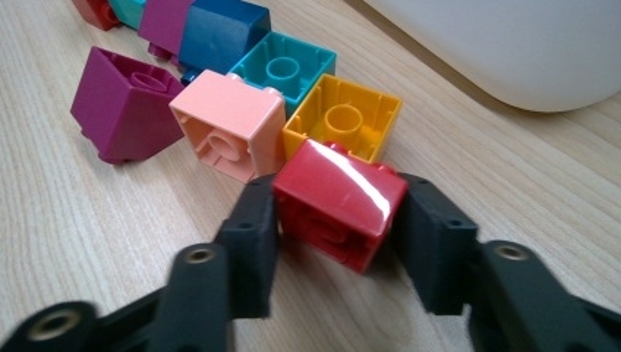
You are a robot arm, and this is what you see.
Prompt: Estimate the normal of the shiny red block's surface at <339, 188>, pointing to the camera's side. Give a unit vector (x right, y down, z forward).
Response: [-0.03, -0.55, -0.83]

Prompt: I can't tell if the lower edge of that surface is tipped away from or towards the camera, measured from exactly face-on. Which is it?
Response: Towards

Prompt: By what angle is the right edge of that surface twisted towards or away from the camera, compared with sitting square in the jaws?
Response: 2° towards

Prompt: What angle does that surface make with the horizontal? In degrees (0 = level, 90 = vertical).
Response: 2°

